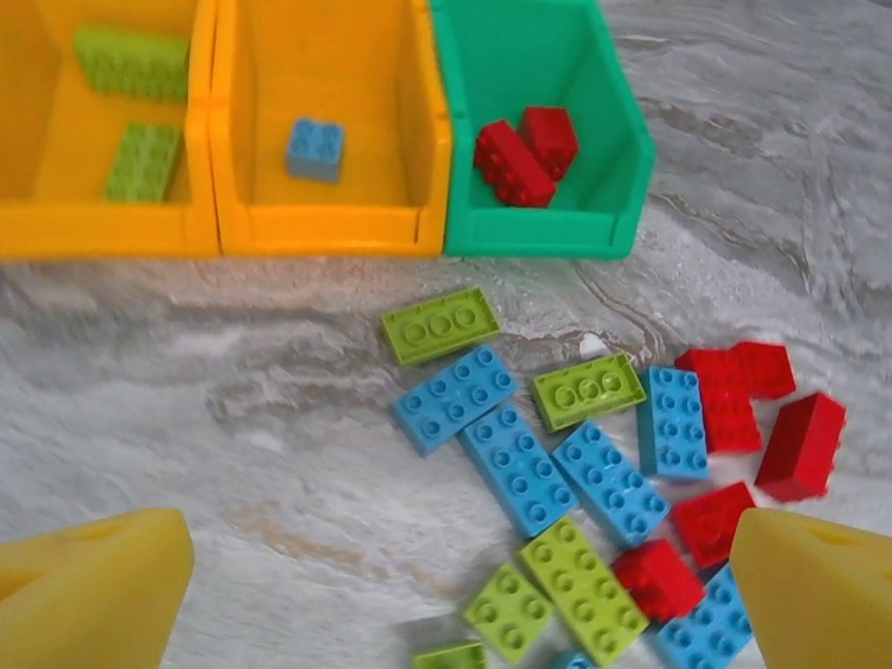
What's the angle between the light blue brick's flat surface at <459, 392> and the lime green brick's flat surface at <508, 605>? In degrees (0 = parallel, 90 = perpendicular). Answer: 2°
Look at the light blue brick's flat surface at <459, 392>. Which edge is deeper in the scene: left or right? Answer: right
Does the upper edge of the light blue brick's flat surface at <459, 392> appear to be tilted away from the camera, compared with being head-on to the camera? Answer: yep
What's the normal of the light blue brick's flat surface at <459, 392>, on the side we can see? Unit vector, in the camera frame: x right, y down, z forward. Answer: x=0.18, y=-0.42, z=-0.89
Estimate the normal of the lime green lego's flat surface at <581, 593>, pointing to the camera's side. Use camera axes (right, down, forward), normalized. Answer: x=0.19, y=-0.43, z=-0.88
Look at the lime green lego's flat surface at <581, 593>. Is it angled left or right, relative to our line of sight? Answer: right
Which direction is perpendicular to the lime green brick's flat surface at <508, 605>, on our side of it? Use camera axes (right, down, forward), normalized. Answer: x=0.15, y=-0.43, z=-0.89
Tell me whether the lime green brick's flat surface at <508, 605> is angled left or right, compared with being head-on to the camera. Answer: right
